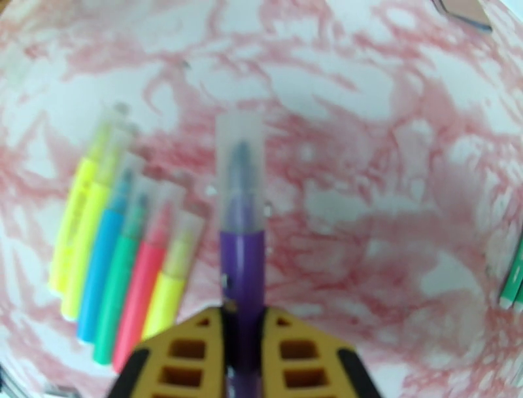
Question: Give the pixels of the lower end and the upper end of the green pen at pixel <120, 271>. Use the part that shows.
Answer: <100, 363> and <151, 178>

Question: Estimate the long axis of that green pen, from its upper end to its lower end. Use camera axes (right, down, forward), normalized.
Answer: (-0.32, 0.94, -0.13)

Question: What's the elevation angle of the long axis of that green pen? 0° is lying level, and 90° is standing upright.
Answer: 2 degrees.

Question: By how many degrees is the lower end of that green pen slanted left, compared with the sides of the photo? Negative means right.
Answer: 15

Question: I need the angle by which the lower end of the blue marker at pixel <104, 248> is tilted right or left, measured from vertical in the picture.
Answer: 15 degrees left.

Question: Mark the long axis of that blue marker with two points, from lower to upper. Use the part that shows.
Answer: <85, 341> and <135, 154>

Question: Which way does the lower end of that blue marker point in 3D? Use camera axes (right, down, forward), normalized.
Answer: (-0.30, 0.94, -0.14)

